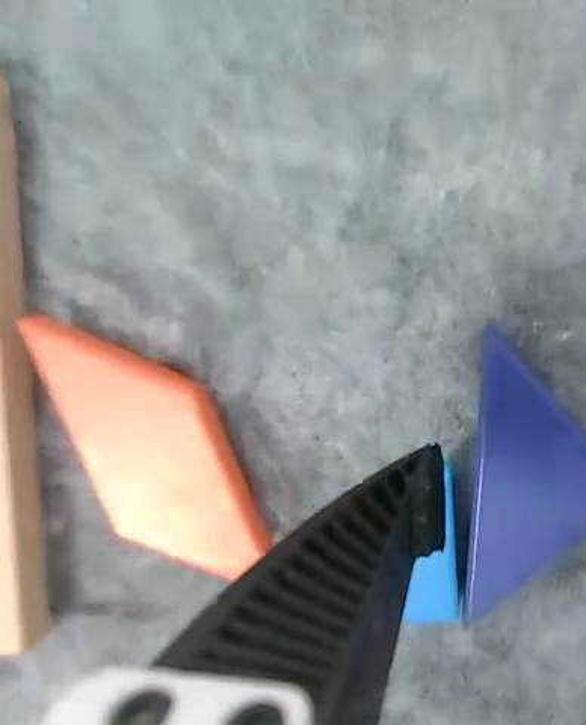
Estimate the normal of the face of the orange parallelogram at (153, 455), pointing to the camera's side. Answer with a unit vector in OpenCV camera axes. (-0.22, 0.17, -0.96)
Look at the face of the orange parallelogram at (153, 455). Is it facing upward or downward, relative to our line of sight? down
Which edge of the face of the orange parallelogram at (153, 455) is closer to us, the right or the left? right
